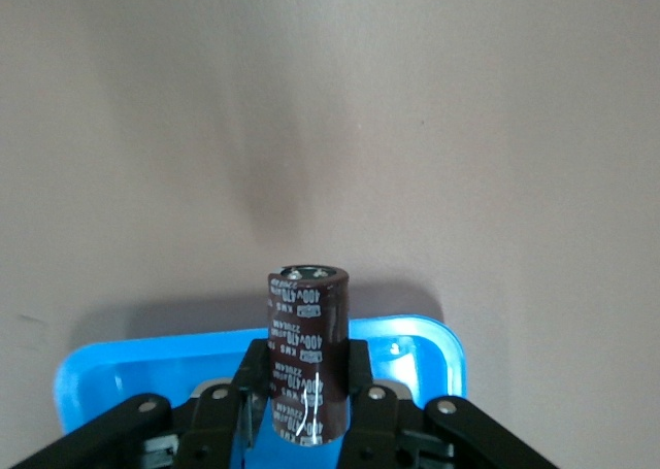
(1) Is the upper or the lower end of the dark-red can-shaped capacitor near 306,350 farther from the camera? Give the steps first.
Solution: Ends: upper 306,265; lower 307,446
Axis, lower to upper (right, down, forward): (0.01, -0.99, -0.15)
Result: the lower end
